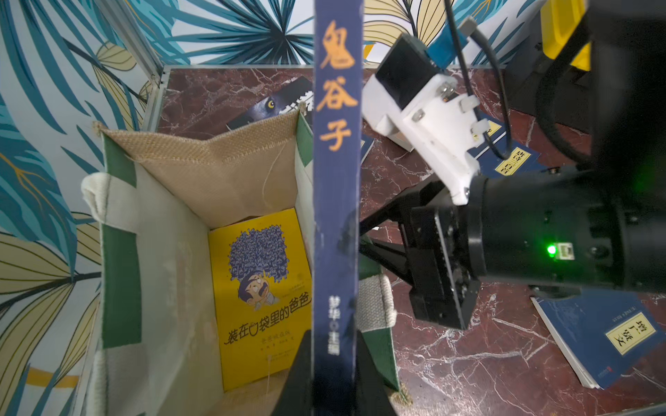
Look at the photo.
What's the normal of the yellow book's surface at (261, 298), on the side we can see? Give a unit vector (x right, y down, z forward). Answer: (0.05, -0.37, -0.93)
